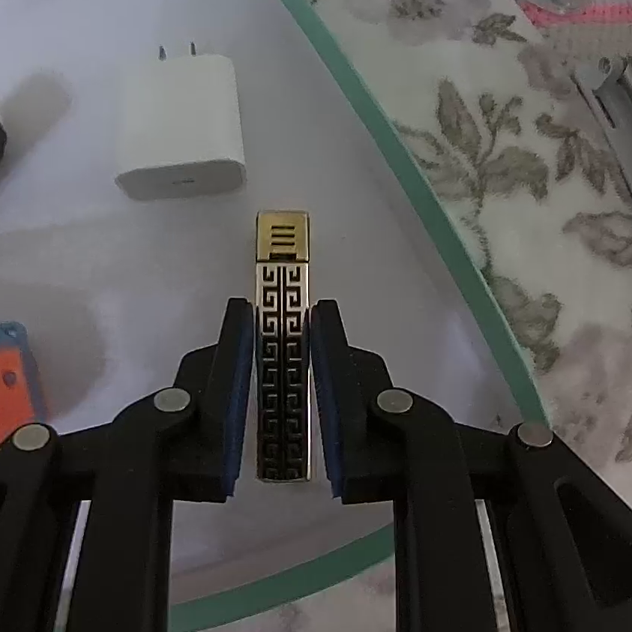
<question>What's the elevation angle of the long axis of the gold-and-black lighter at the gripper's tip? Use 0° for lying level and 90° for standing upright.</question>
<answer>0 deg</answer>
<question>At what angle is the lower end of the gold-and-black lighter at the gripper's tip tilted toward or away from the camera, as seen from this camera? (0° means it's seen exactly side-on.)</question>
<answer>3 deg toward the camera</answer>
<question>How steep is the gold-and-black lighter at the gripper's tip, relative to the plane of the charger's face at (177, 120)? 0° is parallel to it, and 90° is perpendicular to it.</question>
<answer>0 deg</answer>
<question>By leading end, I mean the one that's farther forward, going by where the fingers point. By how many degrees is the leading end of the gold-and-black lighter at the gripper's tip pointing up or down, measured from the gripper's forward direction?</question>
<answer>53 deg up</answer>
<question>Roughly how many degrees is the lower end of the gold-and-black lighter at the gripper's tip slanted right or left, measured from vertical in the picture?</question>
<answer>1 deg right</answer>
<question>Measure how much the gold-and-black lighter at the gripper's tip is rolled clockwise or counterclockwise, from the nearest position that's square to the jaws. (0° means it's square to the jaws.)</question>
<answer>2 deg counterclockwise</answer>
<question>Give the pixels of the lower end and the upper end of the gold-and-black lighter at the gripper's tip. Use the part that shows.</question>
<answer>(287, 483) and (281, 212)</answer>
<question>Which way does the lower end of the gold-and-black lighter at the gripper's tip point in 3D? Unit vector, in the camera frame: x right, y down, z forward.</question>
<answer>x=0.04, y=0.99, z=-0.12</answer>
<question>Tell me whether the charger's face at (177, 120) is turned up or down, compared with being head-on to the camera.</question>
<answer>Up</answer>
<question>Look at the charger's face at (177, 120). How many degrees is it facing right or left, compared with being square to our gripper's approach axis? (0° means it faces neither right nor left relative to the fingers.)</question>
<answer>4 deg right</answer>
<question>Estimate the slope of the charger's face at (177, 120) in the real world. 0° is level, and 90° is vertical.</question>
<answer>2 deg</answer>
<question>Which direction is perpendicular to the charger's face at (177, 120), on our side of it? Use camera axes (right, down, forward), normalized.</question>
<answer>x=0.14, y=-0.12, z=-0.98</answer>
